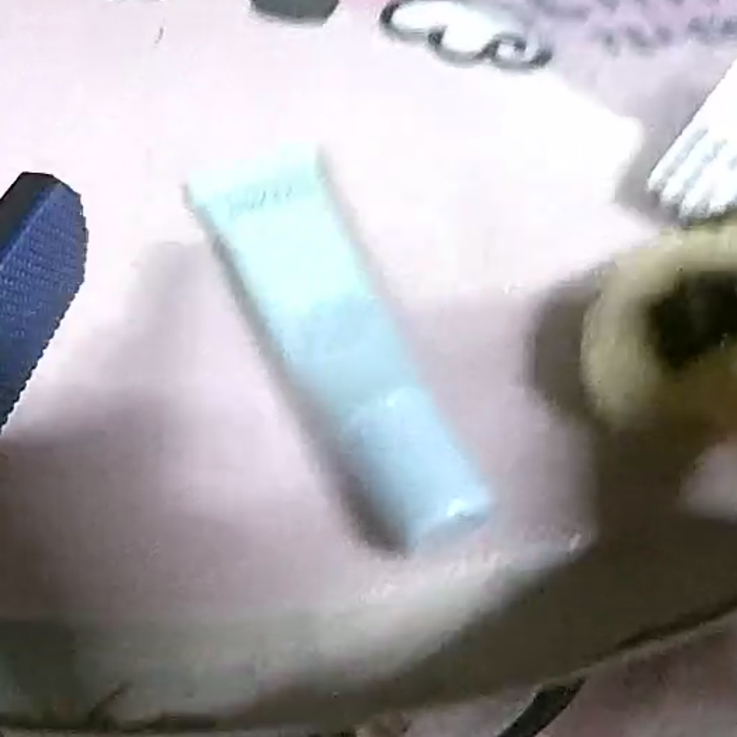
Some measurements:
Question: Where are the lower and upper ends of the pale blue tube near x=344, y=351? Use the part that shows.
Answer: x=449, y=540 and x=247, y=154

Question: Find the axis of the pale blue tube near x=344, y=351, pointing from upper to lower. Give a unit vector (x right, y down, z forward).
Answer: [0.40, 0.77, -0.50]

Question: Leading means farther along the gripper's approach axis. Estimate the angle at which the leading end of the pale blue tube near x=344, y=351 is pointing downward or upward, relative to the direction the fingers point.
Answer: Up by 14°.

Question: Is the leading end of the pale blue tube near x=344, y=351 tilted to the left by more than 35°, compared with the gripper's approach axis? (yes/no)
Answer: No.

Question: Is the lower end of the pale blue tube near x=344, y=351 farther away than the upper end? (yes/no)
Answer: No.

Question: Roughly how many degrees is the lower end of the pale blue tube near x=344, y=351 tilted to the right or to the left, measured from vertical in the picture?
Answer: Right by 28°.

